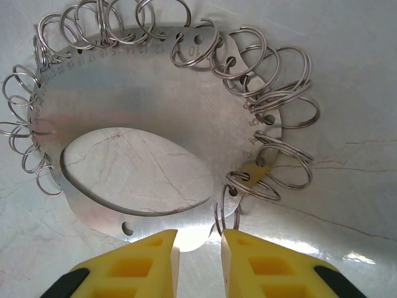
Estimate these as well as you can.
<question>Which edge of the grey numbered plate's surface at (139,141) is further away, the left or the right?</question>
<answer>the left edge</answer>
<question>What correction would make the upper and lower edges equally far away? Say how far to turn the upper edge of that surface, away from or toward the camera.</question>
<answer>turn it away from the camera by 12°</answer>
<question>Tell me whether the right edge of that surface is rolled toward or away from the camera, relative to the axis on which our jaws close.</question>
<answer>toward the camera</answer>
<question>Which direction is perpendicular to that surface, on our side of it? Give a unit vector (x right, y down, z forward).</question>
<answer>[-0.46, 0.19, -0.87]</answer>
